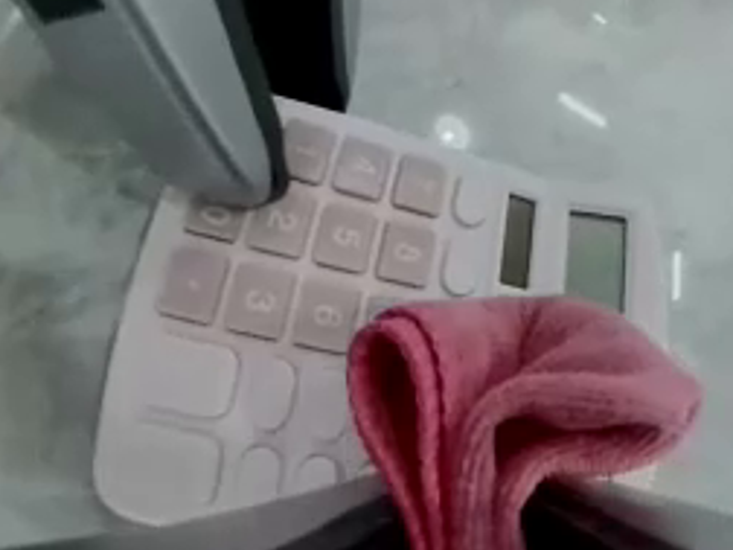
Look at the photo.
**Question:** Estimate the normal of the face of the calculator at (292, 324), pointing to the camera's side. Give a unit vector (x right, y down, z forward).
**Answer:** (0.13, -0.21, -0.97)

